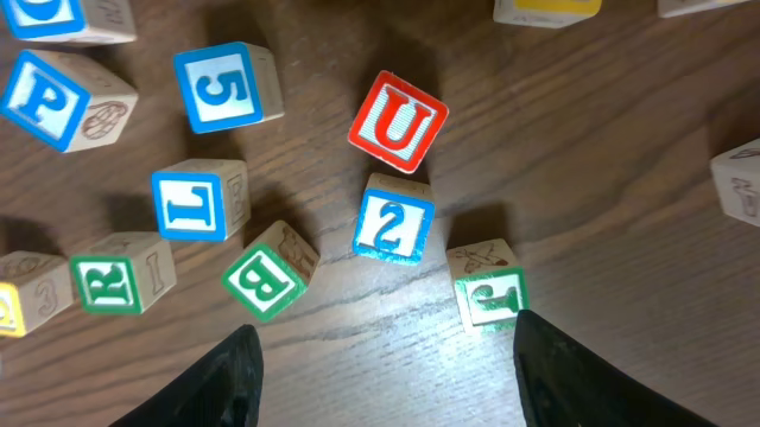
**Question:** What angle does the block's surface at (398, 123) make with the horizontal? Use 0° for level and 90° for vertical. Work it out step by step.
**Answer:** Normal (right, down, forward): x=-0.05, y=0.31, z=-0.95
Up: x=-0.05, y=0.31, z=-0.95
Result: 0°.

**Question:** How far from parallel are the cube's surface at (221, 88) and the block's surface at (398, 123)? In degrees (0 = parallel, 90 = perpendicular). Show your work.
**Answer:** Normal (right, down, forward): x=-0.04, y=0.31, z=-0.95
Other normal: x=-0.05, y=0.31, z=-0.95
Result: 1°.

